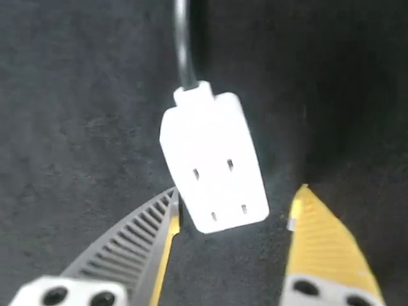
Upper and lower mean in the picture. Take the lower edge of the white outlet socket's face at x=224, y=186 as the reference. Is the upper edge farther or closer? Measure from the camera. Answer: Closer.
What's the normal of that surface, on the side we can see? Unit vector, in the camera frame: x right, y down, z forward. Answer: [0.06, 0.52, -0.85]
